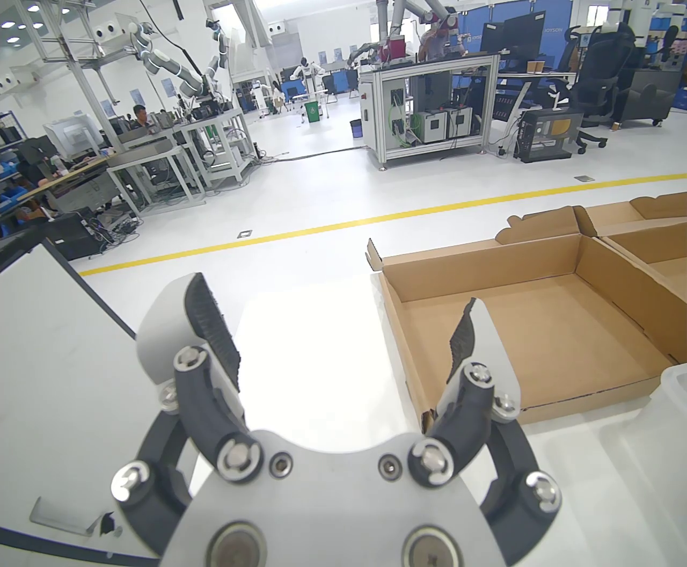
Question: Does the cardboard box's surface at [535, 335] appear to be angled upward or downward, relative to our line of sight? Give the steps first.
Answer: Normal (right, down, forward): (-0.16, -0.76, -0.63)
Result: Up.

